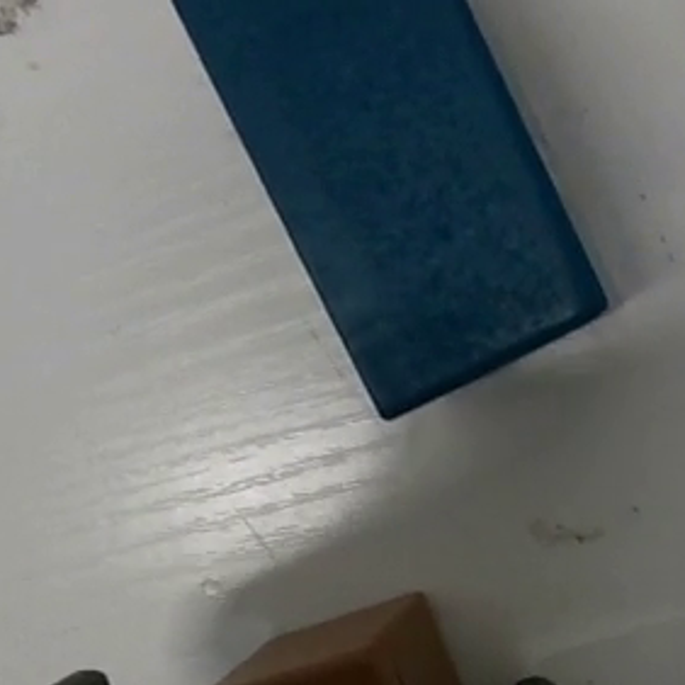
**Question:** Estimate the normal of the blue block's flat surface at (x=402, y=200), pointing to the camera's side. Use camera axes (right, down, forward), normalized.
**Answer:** [-0.34, 0.06, -0.94]

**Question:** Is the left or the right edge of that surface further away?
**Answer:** Left

